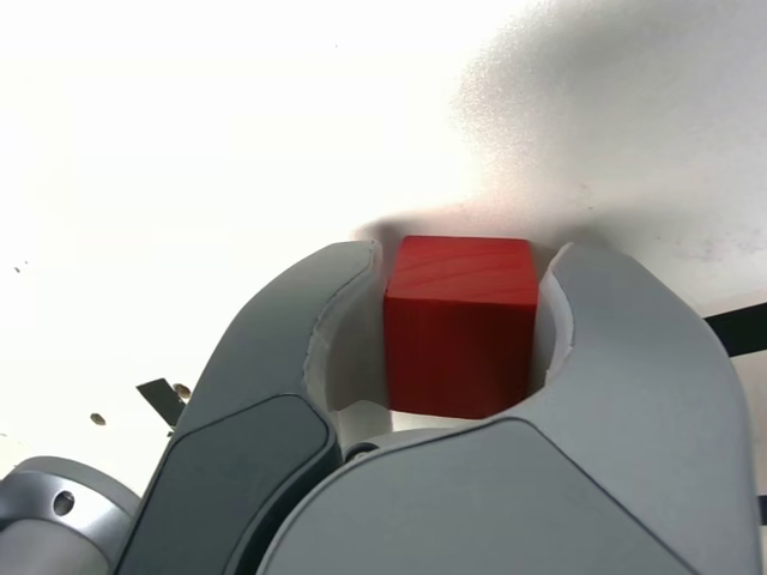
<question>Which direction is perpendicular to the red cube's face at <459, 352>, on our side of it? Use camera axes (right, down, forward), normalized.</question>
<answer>x=-0.21, y=0.40, z=-0.89</answer>
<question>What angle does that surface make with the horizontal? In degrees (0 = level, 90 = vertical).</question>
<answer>6 deg.</answer>
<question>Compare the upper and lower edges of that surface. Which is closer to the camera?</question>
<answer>Upper.</answer>
